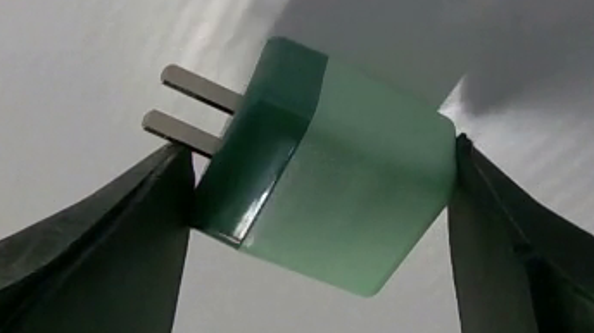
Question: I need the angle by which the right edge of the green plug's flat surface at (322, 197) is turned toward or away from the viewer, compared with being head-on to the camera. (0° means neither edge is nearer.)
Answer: Toward the viewer by 5 degrees

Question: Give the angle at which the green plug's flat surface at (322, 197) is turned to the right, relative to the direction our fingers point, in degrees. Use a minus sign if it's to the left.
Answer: -2

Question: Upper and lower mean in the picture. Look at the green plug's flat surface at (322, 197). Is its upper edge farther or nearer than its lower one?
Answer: Nearer

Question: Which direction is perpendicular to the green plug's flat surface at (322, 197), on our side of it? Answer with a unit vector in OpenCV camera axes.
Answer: [-0.11, 0.56, -0.82]

